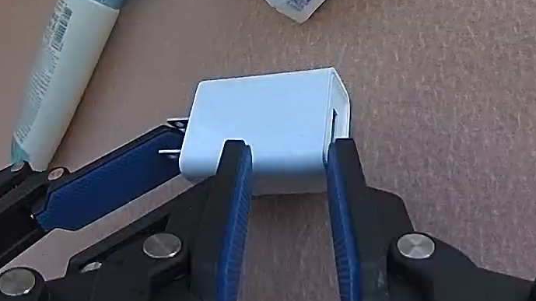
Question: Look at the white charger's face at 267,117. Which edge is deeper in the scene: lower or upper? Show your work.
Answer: Normal (right, down, forward): x=-0.40, y=-0.39, z=-0.83
Result: The upper edge.

